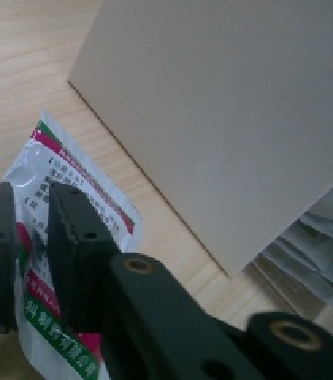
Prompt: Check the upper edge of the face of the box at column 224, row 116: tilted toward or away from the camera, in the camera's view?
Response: toward

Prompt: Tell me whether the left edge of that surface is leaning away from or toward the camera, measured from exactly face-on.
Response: away

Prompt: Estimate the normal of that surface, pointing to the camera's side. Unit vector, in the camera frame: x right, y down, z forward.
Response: x=-0.58, y=0.31, z=-0.75

